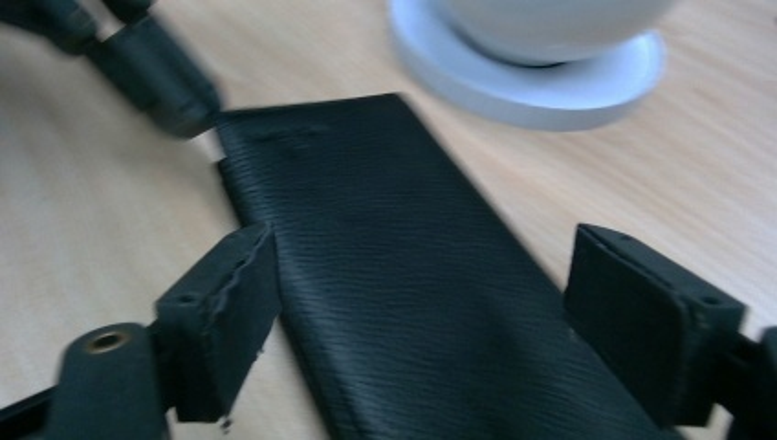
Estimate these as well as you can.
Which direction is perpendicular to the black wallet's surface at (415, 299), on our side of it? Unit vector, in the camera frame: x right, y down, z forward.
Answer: [0.12, -0.53, -0.84]
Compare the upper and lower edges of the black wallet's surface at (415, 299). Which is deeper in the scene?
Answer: The upper edge
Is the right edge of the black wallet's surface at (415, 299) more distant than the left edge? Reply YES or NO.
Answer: YES
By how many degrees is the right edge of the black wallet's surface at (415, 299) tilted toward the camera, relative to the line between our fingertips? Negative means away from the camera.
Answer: -6
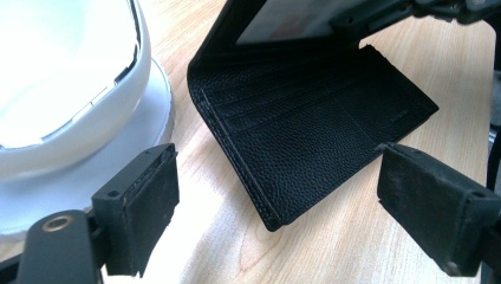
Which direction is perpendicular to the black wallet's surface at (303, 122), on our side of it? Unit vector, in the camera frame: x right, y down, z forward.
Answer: [0.30, -0.45, -0.84]
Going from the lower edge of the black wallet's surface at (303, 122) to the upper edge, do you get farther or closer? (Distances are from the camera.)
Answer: Farther
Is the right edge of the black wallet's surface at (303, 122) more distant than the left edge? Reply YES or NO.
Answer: YES
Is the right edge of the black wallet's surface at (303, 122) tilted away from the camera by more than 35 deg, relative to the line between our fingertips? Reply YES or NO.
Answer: NO
